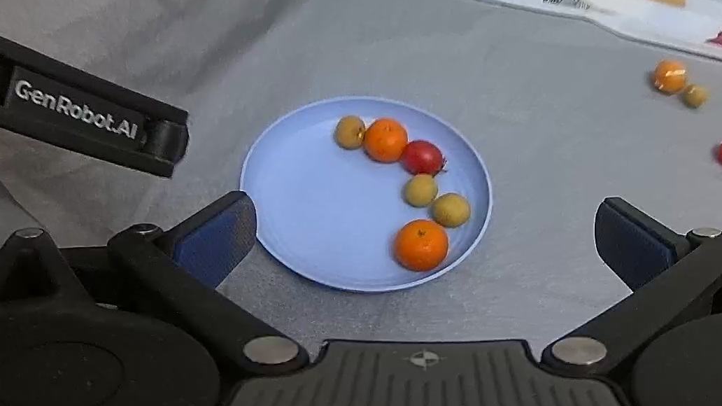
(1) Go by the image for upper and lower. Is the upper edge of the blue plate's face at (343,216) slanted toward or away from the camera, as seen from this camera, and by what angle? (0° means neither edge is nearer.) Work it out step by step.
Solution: Normal (right, down, forward): x=0.04, y=-0.62, z=-0.78
Result: 37 deg away from the camera
